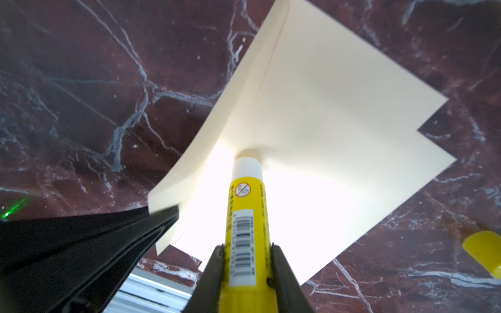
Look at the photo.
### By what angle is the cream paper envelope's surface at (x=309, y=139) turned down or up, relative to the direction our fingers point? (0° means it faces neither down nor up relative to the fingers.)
0 degrees.

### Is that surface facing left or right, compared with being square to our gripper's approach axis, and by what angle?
Left by 3 degrees.

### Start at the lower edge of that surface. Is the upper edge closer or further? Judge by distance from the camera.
Closer.

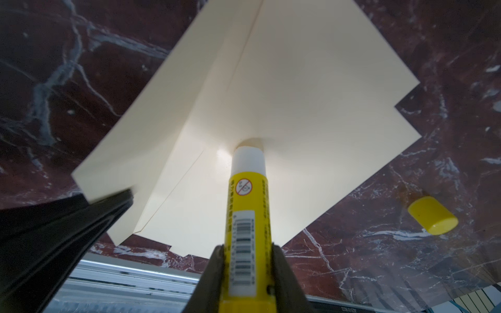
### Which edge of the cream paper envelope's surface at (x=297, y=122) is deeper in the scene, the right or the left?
Right.

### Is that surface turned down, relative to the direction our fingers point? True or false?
True.

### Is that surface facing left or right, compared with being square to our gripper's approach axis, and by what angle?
Right by 5 degrees.

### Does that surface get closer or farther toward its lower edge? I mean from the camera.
Farther.

